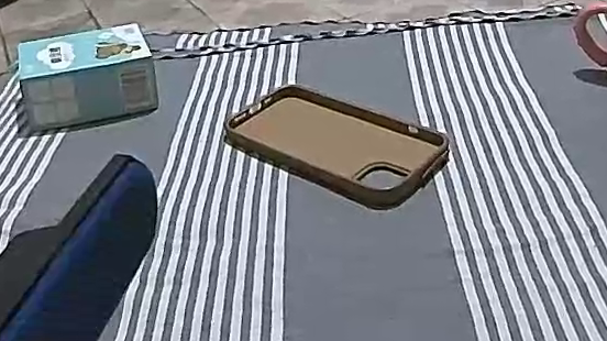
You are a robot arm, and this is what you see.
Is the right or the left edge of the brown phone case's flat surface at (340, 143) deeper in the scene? Left.
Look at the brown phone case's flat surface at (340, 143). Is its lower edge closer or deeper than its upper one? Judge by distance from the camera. Closer.
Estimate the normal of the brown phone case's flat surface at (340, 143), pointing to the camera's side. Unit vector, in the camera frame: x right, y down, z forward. [-0.12, -0.80, -0.58]
